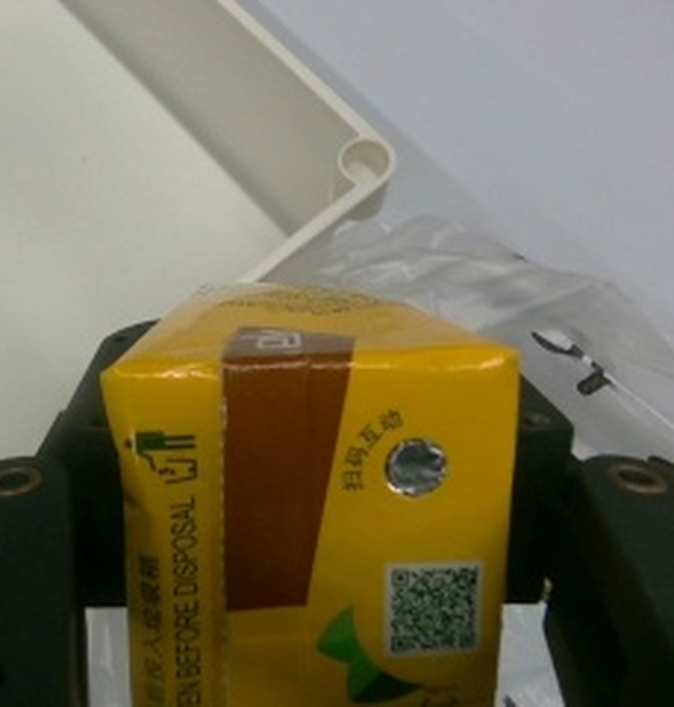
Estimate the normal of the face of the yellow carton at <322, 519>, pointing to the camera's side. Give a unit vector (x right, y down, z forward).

(0.11, 0.18, -0.98)

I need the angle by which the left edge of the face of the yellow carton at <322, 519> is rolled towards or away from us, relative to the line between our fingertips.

1 deg away

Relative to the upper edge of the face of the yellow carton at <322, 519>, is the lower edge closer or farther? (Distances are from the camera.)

farther

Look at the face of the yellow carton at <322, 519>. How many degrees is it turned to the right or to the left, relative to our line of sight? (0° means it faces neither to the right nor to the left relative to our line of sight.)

5 deg right

